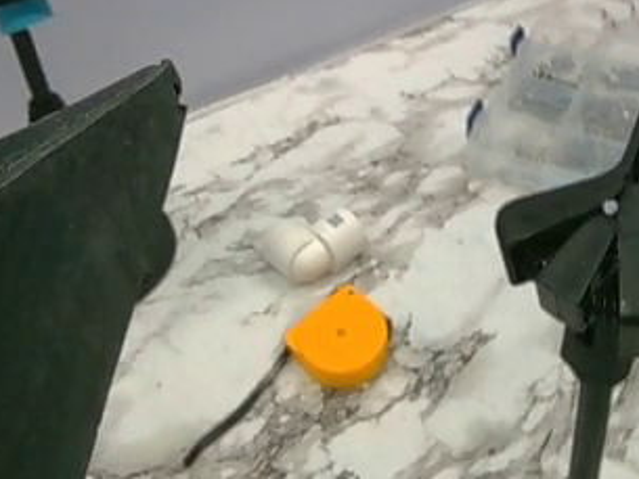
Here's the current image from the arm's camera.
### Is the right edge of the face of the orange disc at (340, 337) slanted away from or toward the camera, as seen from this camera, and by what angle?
7 deg toward

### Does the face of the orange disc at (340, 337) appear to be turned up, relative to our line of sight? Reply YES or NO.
YES

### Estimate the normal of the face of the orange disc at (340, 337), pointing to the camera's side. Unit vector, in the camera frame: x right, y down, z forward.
(-0.12, -0.63, -0.77)

